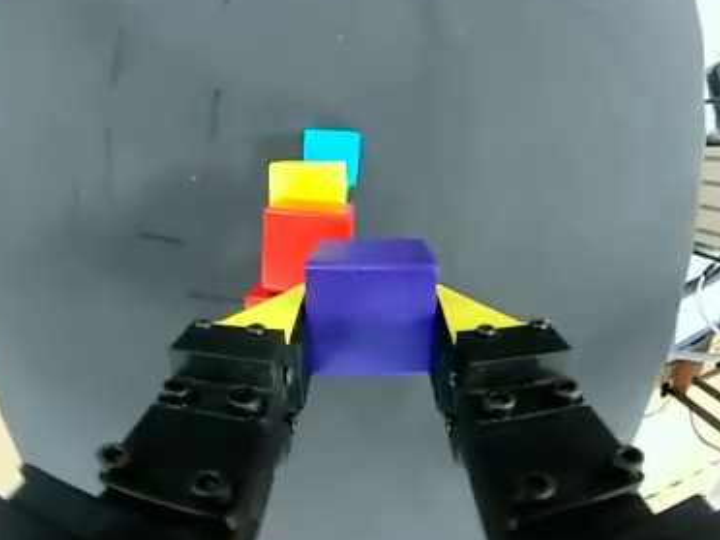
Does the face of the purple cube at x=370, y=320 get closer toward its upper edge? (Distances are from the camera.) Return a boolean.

True

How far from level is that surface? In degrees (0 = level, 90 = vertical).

2°

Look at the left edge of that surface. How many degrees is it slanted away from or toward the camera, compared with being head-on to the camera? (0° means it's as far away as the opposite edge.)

0°

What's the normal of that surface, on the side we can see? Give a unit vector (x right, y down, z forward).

[-0.03, 0.28, -0.96]

